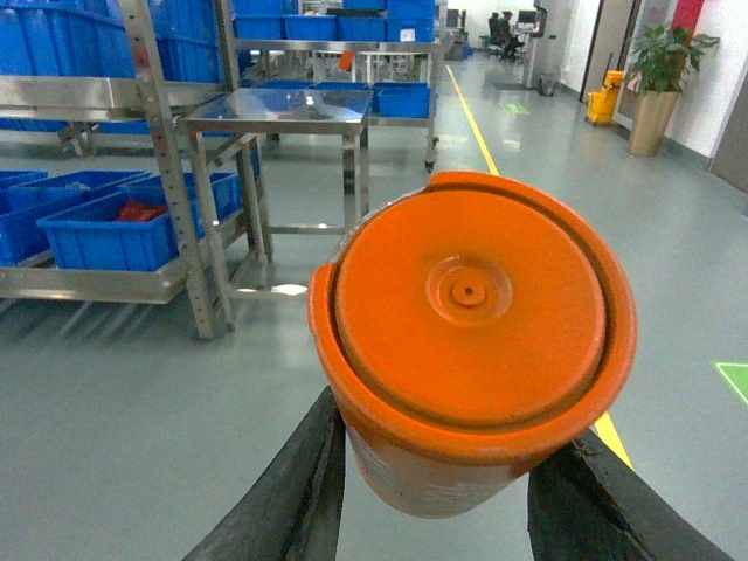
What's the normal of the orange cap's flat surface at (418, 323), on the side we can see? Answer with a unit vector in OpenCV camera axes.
[-0.02, -0.40, -0.91]
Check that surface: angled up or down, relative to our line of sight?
up
